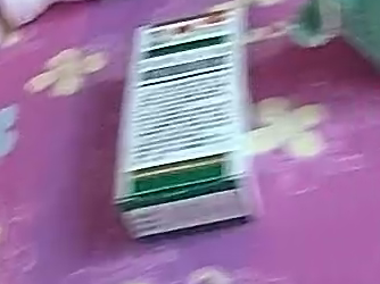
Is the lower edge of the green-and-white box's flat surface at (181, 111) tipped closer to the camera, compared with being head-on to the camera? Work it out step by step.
Normal (right, down, forward): [-0.26, -0.68, -0.69]
Result: Yep.
